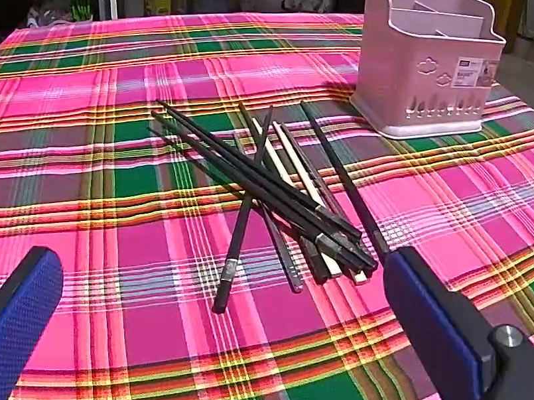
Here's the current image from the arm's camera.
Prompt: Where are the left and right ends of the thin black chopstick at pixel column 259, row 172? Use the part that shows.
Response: column 157, row 104 and column 360, row 238

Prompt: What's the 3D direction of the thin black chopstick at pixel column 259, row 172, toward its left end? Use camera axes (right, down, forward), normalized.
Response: (-0.73, -0.51, 0.46)

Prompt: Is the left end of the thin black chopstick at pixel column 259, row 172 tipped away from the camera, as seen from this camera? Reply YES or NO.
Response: YES

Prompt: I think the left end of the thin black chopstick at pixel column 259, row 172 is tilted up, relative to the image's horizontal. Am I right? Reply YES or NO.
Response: YES

